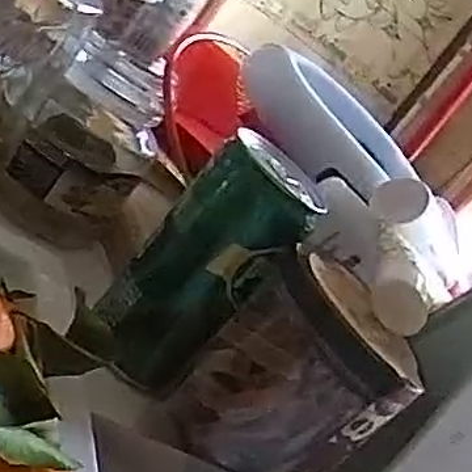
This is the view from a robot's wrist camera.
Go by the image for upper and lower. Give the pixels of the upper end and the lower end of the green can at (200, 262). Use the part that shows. (281, 152) and (116, 373)
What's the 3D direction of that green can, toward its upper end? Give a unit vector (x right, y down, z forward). (0.61, -0.76, -0.24)
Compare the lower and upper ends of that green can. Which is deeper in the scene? Lower
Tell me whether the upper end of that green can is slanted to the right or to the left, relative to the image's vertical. Right
